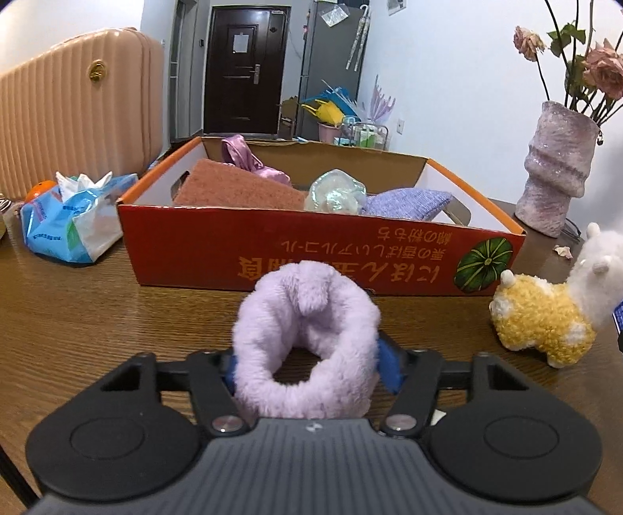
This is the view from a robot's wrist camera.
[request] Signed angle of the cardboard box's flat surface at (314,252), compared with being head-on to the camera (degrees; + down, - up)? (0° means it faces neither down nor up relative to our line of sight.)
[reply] 36
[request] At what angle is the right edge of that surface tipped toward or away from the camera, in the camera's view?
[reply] 6° away
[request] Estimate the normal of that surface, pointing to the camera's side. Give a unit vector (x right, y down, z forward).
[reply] [0.07, 0.60, -0.80]
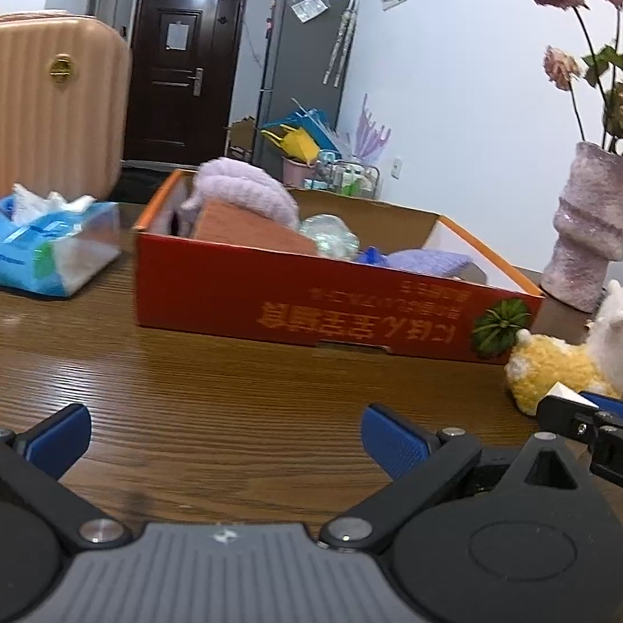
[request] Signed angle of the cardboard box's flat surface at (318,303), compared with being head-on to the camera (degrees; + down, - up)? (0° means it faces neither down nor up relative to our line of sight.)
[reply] 32
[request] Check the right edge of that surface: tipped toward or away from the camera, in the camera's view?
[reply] Away
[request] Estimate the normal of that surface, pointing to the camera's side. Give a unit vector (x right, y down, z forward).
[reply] [0.14, 0.53, -0.83]
